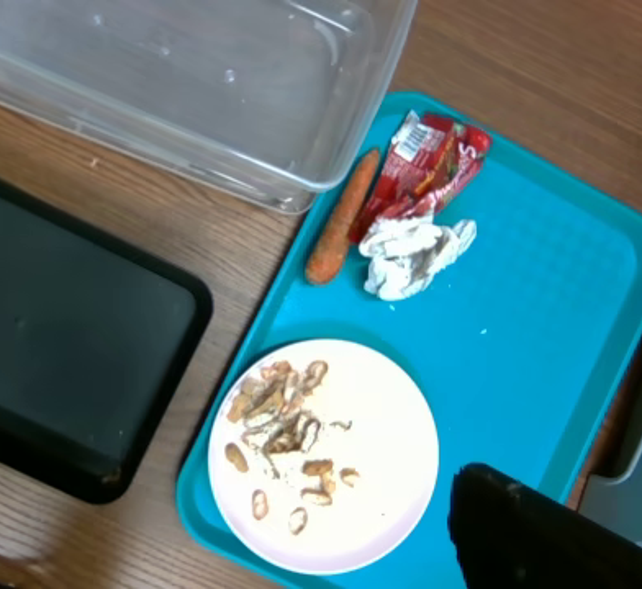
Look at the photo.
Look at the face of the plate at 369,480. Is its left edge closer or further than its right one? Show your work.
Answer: Normal (right, down, forward): [0.27, 0.01, -0.96]
Result: closer
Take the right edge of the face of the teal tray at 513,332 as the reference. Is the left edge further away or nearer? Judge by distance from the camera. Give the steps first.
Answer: Normal (right, down, forward): [0.29, -0.03, -0.96]
Result: nearer
